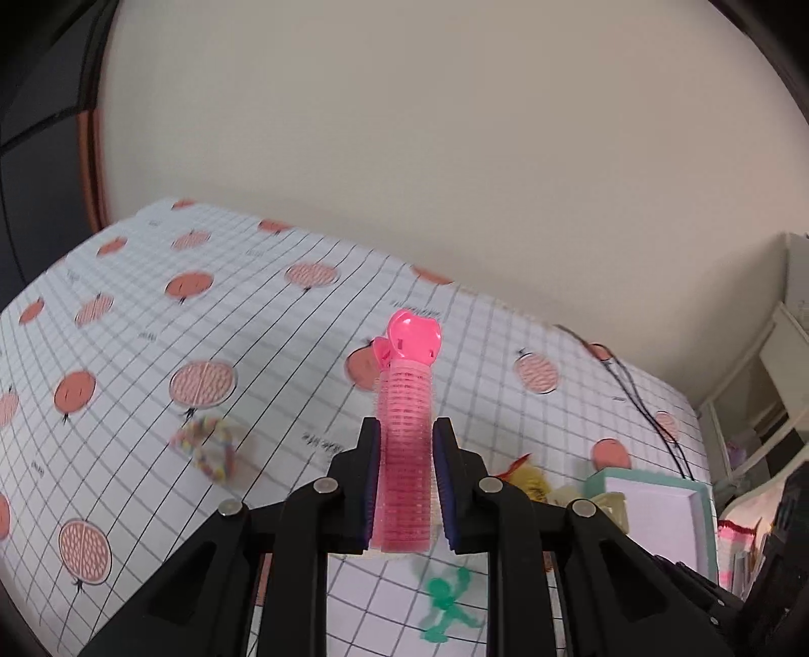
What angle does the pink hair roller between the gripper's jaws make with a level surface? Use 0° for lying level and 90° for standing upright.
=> 15 degrees
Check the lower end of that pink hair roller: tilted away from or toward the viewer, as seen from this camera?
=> toward
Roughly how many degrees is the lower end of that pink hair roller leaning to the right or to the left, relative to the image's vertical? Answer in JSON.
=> {"direction": "left", "degrees": 1}
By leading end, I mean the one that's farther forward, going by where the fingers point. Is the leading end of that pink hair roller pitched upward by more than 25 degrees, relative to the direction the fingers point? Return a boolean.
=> true
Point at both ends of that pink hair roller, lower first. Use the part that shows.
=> column 403, row 553 and column 408, row 309
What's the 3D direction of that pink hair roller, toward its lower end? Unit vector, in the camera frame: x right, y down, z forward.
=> [-0.02, 0.84, -0.54]
